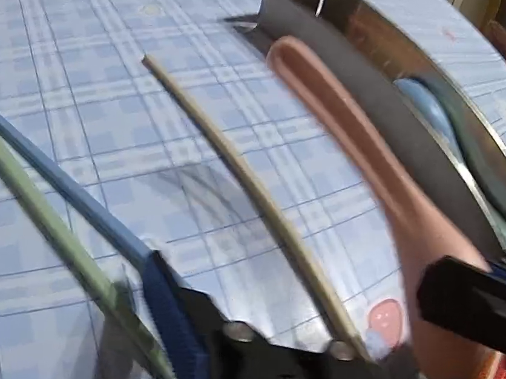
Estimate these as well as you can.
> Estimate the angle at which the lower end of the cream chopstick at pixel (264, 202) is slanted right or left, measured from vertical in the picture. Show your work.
Ends: lower (358, 361); upper (144, 56)
Result: 35° right
